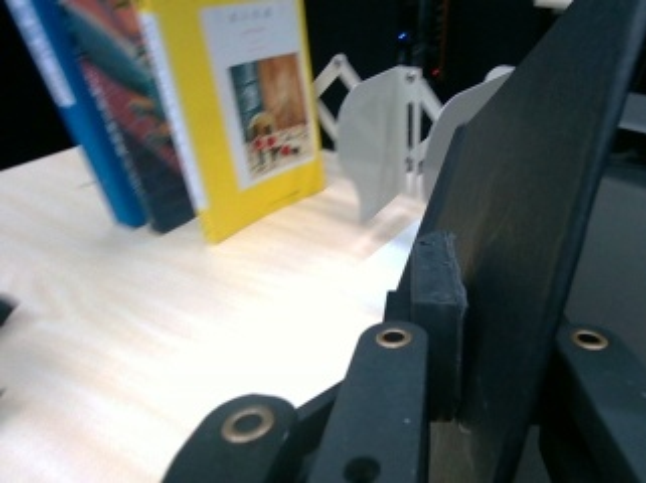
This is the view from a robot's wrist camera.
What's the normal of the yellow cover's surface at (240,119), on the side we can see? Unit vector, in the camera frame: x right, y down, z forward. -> (0.70, 0.35, -0.62)
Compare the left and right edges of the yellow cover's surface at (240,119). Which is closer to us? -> Left.
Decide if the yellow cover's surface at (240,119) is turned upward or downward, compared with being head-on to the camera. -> Down.
